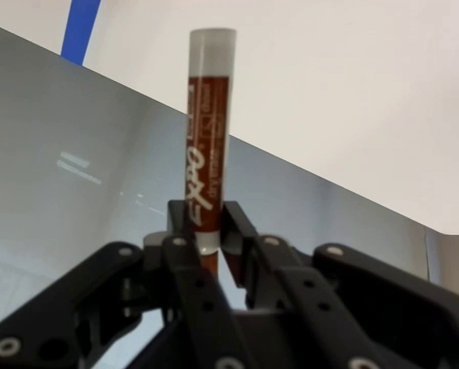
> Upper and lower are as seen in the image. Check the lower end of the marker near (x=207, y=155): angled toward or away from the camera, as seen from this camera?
Away
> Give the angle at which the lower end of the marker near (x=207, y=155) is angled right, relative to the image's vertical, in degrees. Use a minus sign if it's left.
-2
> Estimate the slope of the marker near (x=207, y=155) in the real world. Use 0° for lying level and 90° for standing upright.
42°
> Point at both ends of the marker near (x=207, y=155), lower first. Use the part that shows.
(x=203, y=275) and (x=211, y=28)
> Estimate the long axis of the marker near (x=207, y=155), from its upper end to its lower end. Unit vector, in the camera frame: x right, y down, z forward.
[-0.04, 0.96, 0.27]
